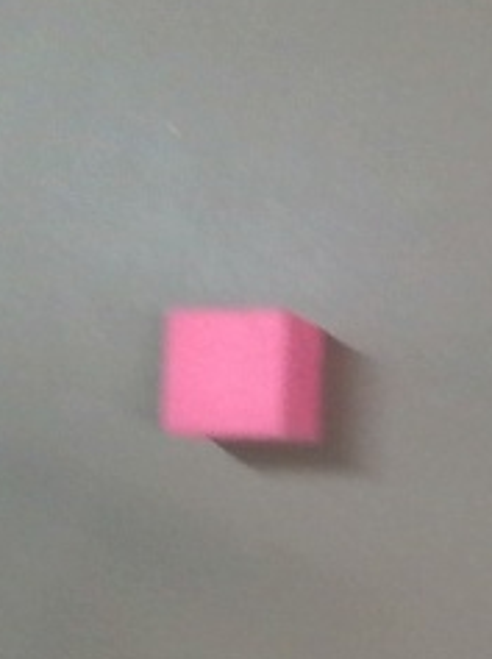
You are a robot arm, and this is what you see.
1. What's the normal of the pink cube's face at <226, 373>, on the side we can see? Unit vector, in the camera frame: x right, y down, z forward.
(-0.39, -0.17, -0.91)
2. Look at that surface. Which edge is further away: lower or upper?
the upper edge
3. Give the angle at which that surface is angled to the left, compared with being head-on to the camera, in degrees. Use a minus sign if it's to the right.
24
